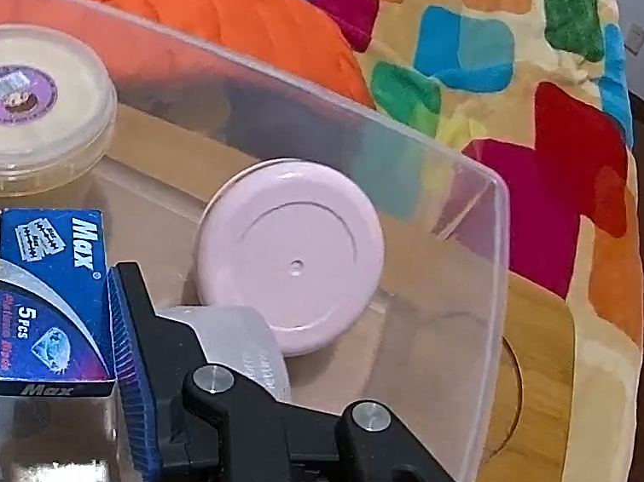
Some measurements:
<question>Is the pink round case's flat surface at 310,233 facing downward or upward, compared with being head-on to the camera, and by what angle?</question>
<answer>Down by 8 degrees</answer>
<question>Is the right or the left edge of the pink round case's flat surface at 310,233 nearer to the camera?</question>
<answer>Left</answer>
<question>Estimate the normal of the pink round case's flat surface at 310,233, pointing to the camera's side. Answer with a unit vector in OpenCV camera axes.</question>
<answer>x=0.27, y=0.15, z=-0.95</answer>
